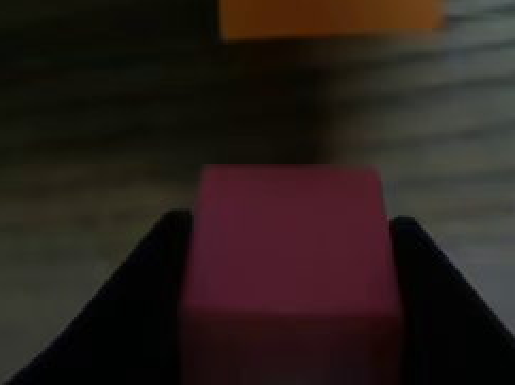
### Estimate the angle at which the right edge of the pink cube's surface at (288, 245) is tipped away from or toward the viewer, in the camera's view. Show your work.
Normal (right, down, forward): (0.00, -0.74, -0.67)
Result: 2 deg away.

